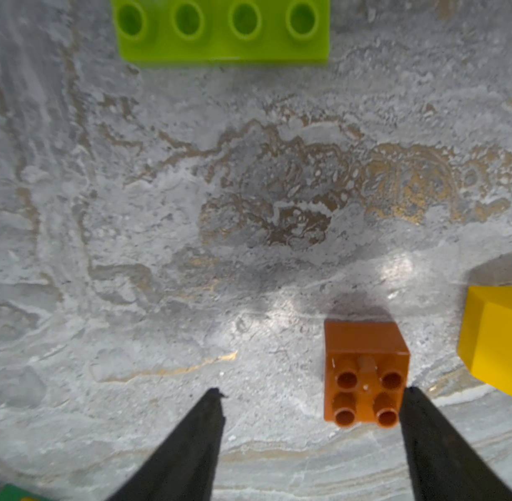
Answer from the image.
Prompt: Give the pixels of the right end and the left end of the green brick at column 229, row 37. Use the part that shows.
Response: column 329, row 36 and column 115, row 39

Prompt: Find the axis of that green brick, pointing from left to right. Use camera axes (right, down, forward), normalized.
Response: (0.97, 0.00, -0.23)

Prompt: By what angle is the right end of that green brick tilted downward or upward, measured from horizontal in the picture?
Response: up by 1 degree

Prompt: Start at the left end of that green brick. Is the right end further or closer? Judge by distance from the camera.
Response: closer

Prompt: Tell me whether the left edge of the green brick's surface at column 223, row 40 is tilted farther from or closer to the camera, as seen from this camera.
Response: farther

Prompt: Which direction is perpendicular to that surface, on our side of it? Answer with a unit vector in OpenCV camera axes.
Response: (-0.22, 0.37, -0.91)

